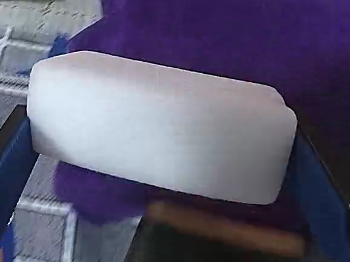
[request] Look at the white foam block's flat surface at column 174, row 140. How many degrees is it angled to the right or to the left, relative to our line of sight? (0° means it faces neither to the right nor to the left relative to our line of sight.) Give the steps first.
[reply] Normal (right, down, forward): [-0.05, 0.36, -0.93]
Result: 3° to the left
